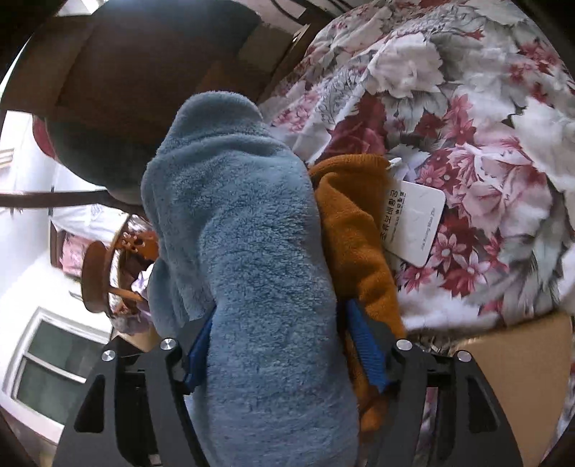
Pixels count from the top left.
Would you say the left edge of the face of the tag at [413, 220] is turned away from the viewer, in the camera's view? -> Yes.
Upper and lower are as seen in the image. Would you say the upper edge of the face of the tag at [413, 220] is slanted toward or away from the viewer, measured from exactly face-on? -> Away.
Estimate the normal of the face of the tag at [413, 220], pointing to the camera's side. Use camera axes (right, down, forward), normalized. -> (-0.71, -0.24, -0.66)
